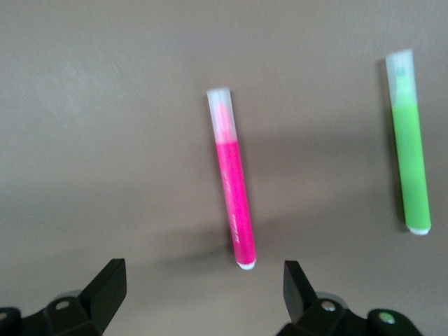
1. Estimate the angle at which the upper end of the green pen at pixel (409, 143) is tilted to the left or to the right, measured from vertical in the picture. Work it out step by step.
Ends: upper (397, 52); lower (420, 234)
Result: 7 degrees left
